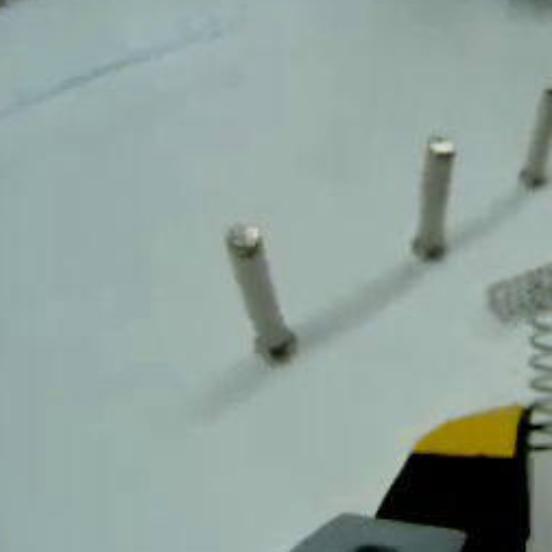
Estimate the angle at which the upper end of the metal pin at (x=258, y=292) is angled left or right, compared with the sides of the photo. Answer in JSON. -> {"direction": "left", "degrees": 17}
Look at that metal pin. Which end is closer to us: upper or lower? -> Upper
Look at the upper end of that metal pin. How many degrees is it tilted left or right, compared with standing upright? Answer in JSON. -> {"direction": "none", "degrees": 0}
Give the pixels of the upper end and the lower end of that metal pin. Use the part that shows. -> (x=239, y=224) and (x=281, y=358)
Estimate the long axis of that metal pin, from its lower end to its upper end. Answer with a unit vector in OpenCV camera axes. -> x=-0.16, y=-0.66, z=-0.74
